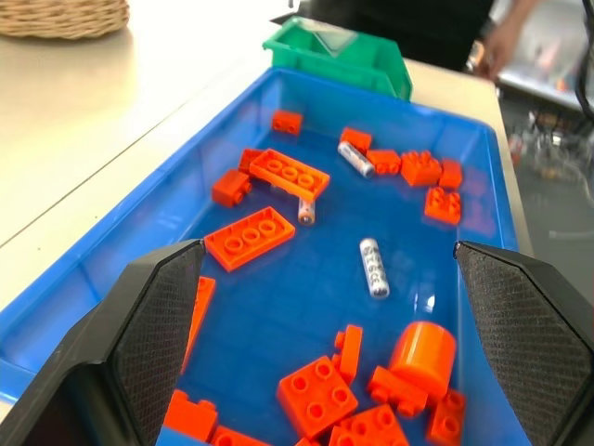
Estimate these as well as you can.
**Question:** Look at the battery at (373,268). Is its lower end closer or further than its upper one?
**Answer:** closer

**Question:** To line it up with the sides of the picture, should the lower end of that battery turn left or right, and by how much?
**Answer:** turn it 15° left

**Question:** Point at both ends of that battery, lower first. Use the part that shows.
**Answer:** (381,298) and (366,238)

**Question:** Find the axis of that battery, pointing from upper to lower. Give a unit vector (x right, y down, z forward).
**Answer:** x=0.07, y=0.73, z=-0.68

